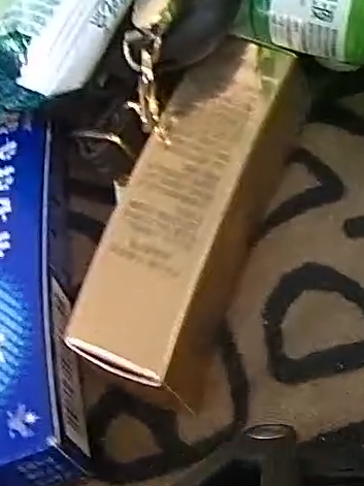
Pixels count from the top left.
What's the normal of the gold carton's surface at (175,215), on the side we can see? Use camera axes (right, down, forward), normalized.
x=-0.18, y=-0.41, z=-0.89
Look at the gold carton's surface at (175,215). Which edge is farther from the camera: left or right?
left
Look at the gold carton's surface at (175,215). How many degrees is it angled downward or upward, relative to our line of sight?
27° up
